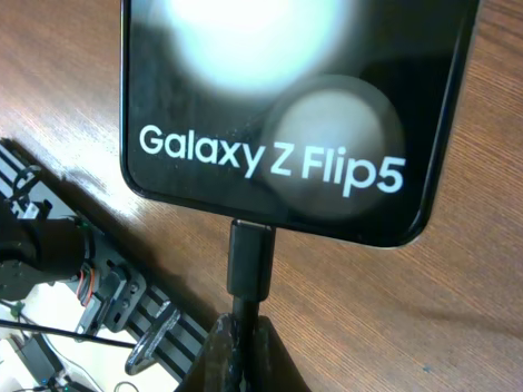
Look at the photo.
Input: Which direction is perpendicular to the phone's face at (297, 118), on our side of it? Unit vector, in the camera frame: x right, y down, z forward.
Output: x=-0.30, y=0.18, z=-0.93
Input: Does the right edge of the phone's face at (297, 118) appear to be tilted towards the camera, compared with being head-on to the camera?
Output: Yep.
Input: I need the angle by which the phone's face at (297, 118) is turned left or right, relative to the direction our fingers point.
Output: 20° left.
